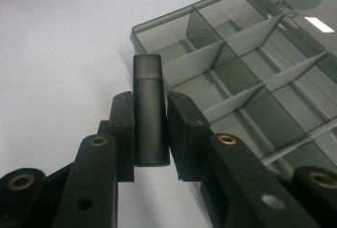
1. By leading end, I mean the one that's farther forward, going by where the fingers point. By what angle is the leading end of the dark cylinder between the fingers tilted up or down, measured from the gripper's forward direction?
up by 46°
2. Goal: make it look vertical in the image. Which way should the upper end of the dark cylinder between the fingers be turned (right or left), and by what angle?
turn it right by 2°
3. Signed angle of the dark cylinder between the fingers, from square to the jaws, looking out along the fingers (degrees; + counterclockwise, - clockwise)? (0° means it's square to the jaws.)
0
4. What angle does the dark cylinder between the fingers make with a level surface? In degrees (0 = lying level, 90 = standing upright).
2°
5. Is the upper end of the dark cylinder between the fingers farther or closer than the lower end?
farther
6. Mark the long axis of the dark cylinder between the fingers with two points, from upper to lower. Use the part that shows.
(148, 54) and (151, 166)
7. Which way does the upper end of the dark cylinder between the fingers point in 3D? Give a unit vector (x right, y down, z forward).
(-0.07, -0.90, 0.43)
